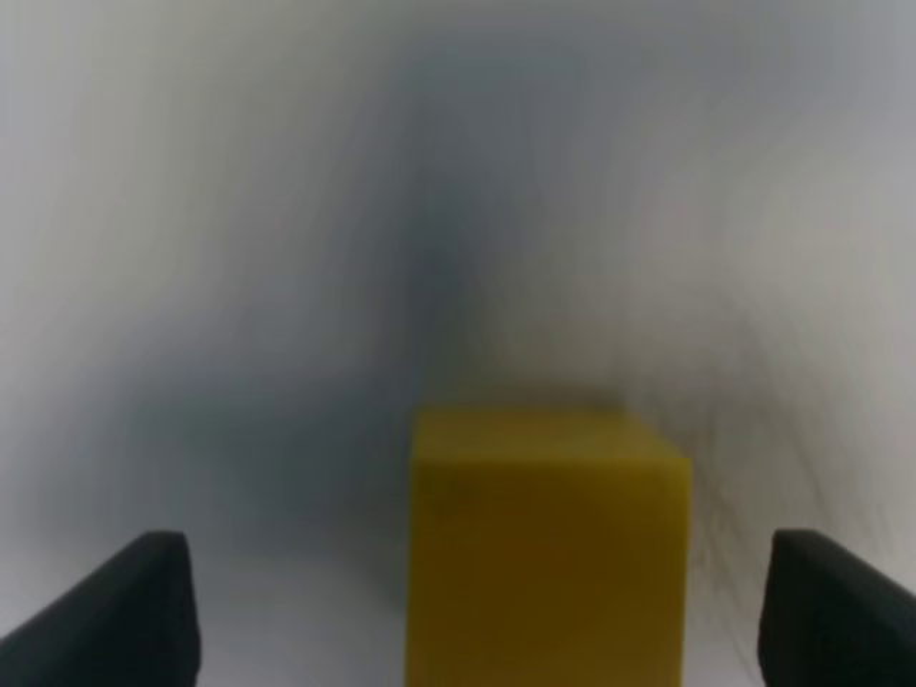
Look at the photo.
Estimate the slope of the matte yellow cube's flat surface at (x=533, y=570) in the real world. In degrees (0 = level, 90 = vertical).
1°
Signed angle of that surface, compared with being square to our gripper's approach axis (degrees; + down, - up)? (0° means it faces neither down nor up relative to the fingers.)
-18
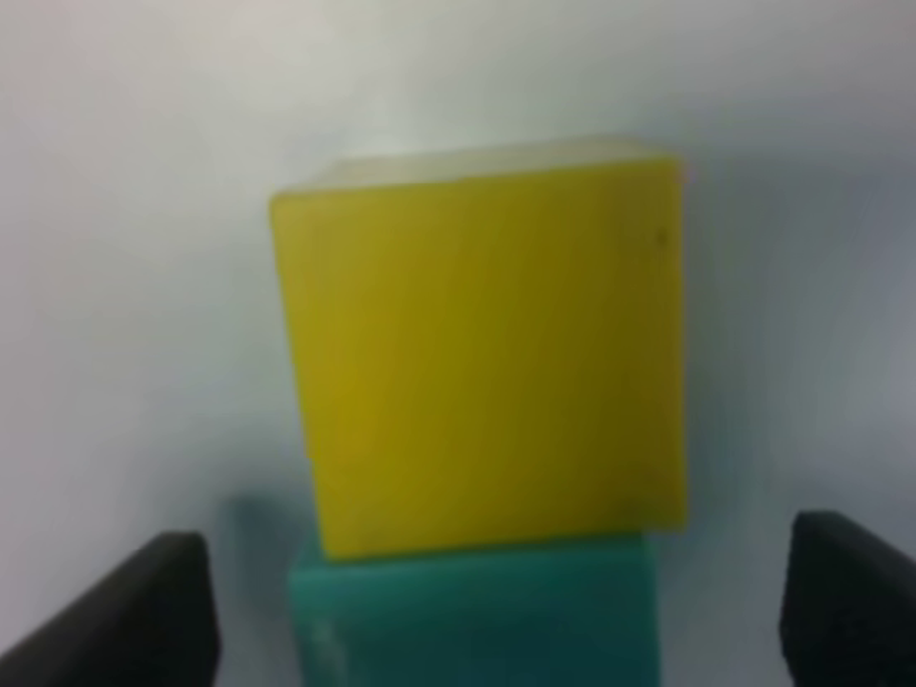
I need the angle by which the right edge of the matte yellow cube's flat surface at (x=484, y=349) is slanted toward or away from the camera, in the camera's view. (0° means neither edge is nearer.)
away by 4°
